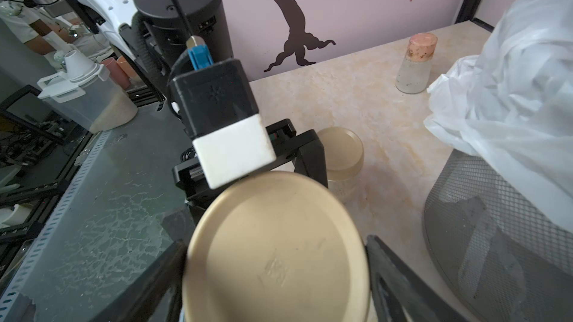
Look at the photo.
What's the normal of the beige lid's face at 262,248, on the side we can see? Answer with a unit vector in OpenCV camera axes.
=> (0.07, -0.15, -0.99)
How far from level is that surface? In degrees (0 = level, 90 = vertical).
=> 29°
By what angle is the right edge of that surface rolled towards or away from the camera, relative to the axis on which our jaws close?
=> away by 2°
